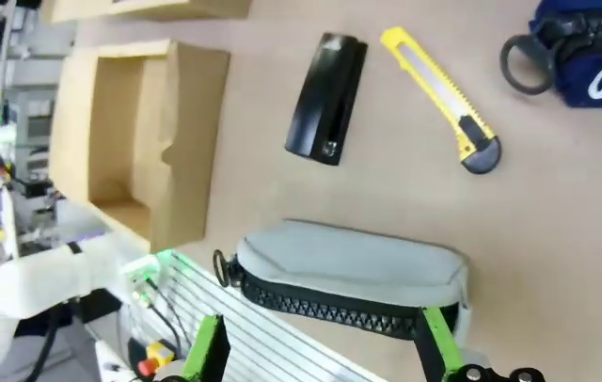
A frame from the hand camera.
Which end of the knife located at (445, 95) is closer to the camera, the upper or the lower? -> Lower.
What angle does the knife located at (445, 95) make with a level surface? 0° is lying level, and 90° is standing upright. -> 3 degrees.
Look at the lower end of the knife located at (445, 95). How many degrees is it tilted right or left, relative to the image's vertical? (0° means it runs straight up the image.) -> Right by 38 degrees.
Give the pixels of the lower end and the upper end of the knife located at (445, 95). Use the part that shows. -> (495, 167) and (388, 28)
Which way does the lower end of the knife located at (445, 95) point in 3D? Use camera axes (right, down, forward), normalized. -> (0.50, 0.83, -0.25)
